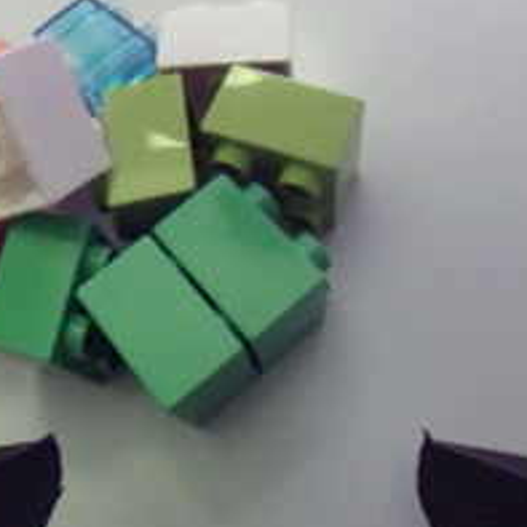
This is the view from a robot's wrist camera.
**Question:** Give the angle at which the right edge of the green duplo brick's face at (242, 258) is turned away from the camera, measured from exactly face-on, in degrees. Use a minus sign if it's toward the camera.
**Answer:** -6

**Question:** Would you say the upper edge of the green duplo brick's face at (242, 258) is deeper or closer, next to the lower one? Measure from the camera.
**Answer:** Deeper.

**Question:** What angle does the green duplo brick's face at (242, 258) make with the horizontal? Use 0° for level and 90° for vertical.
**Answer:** 1 deg.

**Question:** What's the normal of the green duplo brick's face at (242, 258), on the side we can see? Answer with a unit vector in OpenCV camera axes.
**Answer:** (-0.06, -0.34, -0.94)

